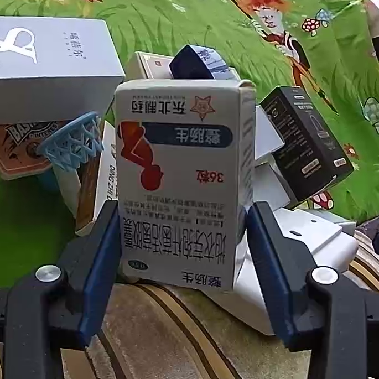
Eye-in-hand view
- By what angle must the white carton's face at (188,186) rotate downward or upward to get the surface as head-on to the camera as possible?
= turn it 18 deg up
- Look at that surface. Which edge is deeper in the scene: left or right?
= left
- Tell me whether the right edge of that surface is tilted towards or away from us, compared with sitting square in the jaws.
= towards
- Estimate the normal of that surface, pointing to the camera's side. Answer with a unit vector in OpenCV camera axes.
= [-0.20, 0.31, -0.93]
